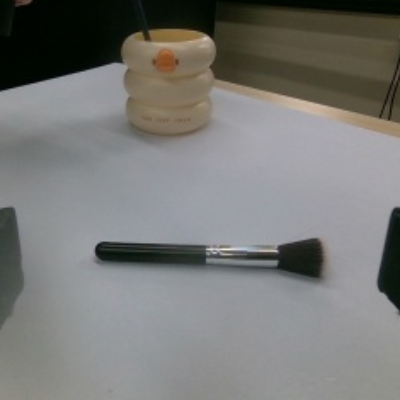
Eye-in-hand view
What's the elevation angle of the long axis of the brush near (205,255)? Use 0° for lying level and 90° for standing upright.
1°

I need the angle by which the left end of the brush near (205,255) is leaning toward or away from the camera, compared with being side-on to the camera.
1° toward

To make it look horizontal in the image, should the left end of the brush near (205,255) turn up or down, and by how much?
turn it 2° down

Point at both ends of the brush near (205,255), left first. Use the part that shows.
(95,251) and (322,258)

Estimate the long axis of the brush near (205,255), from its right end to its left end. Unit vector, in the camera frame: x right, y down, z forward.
[-1.00, -0.02, 0.00]

